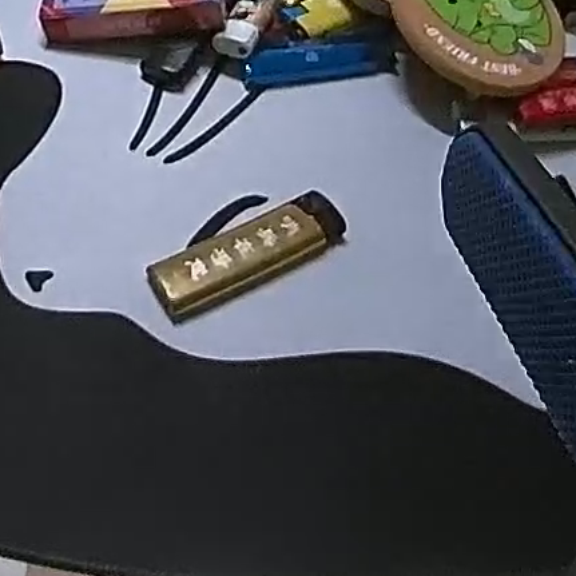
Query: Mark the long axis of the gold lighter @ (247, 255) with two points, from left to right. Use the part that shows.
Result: (155, 297) and (338, 209)
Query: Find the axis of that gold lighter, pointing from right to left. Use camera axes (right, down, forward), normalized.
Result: x=-0.83, y=0.43, z=-0.36
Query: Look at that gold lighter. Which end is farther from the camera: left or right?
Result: right
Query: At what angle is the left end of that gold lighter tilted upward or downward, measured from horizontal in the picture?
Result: down by 26°
